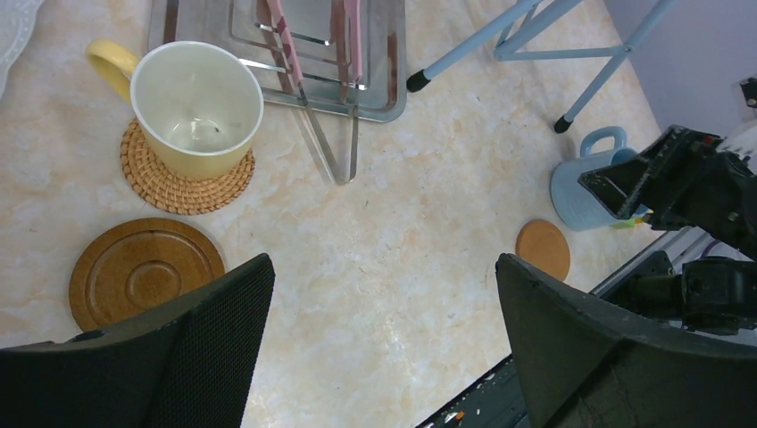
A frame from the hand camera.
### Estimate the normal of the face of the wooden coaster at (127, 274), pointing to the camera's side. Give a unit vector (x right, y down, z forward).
[0.47, -0.13, -0.87]

